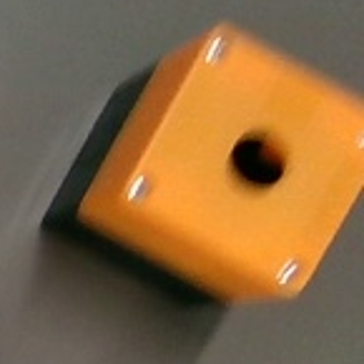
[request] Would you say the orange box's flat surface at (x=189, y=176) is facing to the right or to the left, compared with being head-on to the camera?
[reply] to the right
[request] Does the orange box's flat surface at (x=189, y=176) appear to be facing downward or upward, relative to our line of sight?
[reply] upward
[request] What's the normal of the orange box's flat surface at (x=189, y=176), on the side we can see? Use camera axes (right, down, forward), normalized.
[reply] [0.53, -0.19, -0.82]
